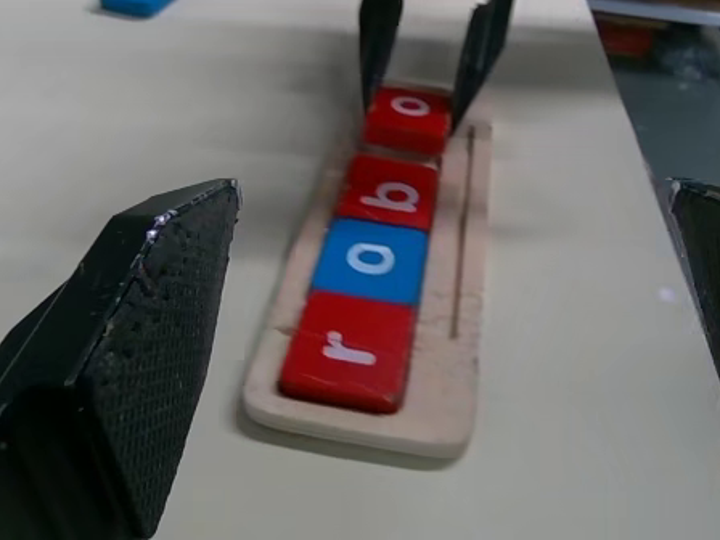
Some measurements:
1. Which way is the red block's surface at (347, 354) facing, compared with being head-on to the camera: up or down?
up
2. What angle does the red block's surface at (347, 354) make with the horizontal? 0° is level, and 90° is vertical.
1°
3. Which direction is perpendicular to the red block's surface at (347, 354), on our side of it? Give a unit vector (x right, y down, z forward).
[0.05, -0.66, -0.75]
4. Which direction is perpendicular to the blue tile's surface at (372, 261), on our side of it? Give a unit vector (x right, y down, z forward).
[0.05, -0.66, -0.75]
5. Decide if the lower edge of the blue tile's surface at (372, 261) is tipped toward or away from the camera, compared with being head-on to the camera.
toward
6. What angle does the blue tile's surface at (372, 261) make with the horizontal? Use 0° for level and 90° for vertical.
0°
